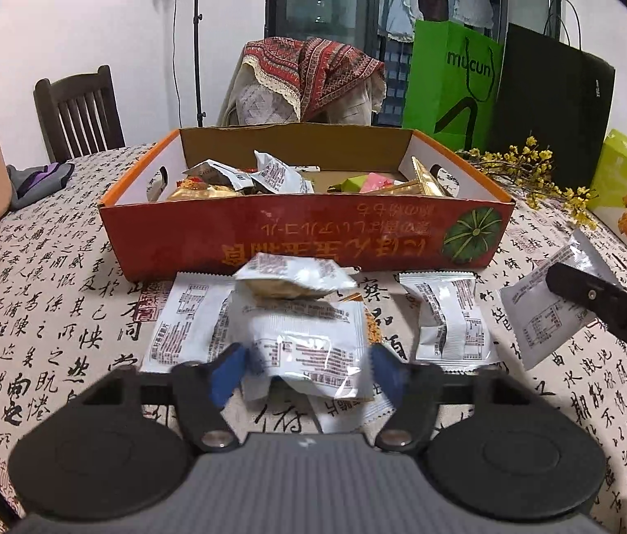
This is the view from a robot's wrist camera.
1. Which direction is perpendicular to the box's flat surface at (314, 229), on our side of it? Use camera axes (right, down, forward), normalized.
[0.13, 0.67, -0.73]
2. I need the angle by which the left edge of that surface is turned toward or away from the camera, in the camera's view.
9 degrees toward
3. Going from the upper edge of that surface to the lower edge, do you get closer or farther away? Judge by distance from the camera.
farther away
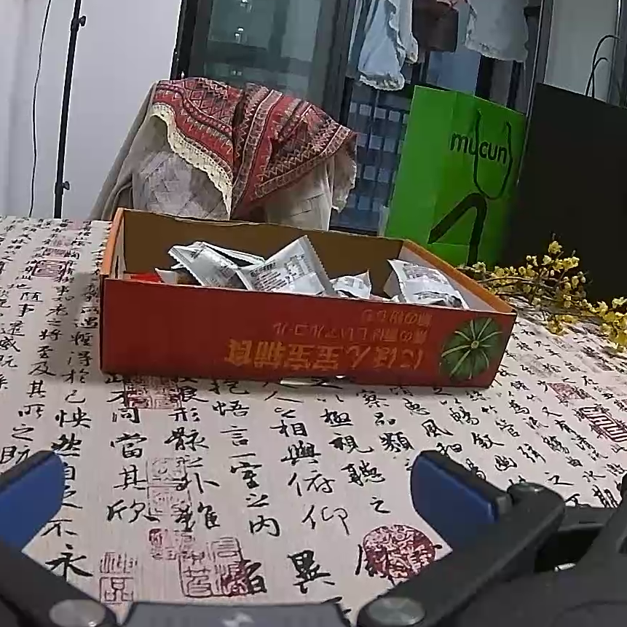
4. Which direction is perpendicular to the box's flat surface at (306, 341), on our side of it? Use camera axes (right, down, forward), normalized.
[0.27, 0.44, -0.86]
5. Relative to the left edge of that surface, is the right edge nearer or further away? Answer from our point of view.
further away
